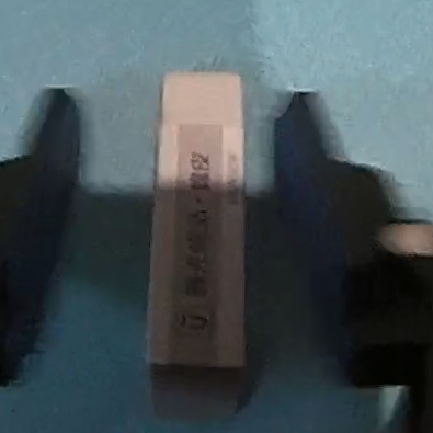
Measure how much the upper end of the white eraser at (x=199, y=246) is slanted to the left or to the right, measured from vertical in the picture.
2° to the right.
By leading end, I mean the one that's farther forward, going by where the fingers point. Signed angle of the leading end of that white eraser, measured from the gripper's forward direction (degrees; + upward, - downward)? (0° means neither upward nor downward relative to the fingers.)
30
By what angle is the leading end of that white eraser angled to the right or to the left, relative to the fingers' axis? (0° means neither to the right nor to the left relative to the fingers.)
3° to the right.
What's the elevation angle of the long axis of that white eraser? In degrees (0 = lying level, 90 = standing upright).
12°.
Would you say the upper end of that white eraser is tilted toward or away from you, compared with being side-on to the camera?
Away from me.
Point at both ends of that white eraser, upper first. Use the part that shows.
(x=205, y=73) and (x=191, y=417)
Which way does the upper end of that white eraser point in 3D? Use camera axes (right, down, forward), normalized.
[0.02, -0.93, 0.36]
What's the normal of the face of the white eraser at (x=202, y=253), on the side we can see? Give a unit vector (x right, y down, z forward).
[0.03, -0.37, -0.93]
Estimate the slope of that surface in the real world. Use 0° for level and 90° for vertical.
13°.
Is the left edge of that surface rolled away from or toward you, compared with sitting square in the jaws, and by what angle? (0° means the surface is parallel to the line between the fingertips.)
1° away from me.
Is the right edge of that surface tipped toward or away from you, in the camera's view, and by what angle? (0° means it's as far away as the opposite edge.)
1° away from me.
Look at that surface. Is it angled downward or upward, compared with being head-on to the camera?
Upward.
